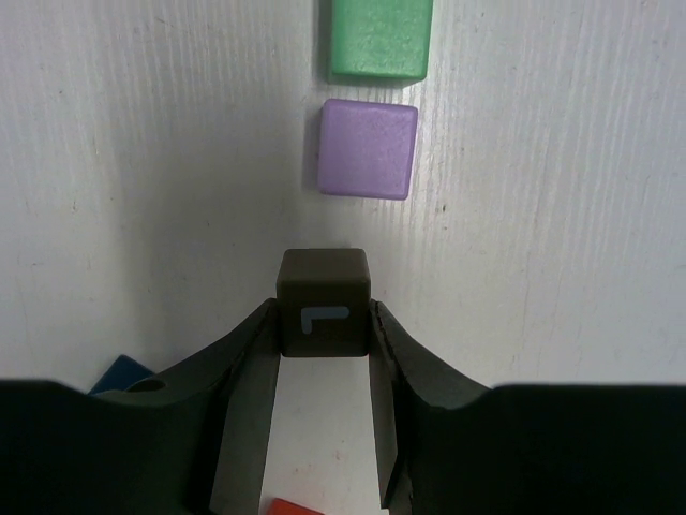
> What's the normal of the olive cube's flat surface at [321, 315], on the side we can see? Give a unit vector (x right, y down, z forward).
(0.04, 0.32, -0.95)
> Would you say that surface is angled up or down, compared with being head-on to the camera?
down
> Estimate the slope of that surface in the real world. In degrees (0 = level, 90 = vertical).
2°
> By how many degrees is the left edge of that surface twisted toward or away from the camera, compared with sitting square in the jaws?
toward by 3°
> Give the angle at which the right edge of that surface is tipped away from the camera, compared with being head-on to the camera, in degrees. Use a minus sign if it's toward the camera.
0
